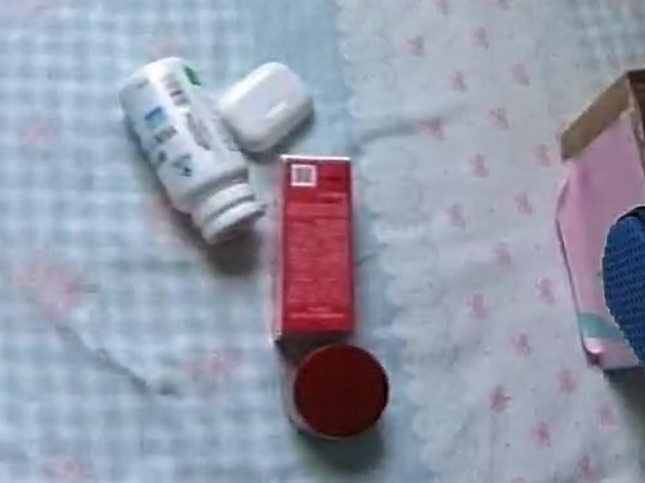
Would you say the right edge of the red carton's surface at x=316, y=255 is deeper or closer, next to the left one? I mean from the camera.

deeper

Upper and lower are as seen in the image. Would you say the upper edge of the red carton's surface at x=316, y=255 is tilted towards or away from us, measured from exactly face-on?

away from us

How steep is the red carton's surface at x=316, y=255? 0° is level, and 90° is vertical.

3°

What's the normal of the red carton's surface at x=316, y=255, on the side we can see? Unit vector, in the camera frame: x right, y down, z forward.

(0.14, -0.25, -0.96)

